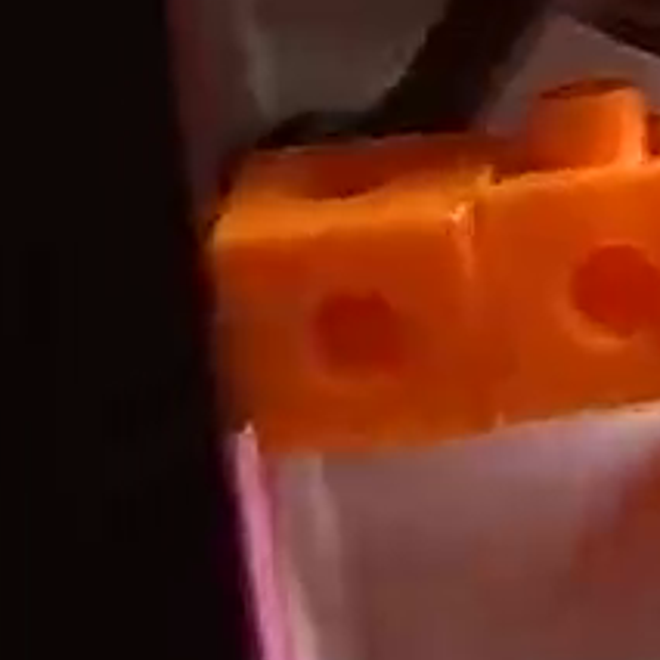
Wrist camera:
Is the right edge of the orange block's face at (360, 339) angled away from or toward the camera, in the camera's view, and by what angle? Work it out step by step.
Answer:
Normal (right, down, forward): [-0.13, 0.34, -0.93]
Result: 7° toward the camera
